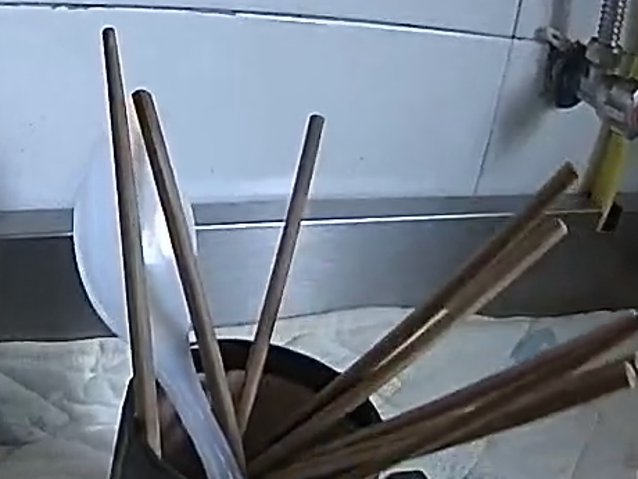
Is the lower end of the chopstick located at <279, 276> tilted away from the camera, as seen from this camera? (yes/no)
No.
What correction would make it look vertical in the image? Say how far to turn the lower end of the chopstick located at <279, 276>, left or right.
Turn it right by 15°.
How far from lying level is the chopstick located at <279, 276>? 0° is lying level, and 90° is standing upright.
47°.
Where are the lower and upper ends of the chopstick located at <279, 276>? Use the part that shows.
<234, 436> and <317, 115>
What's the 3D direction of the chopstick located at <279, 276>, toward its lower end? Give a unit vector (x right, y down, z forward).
x=-0.23, y=0.93, z=-0.30
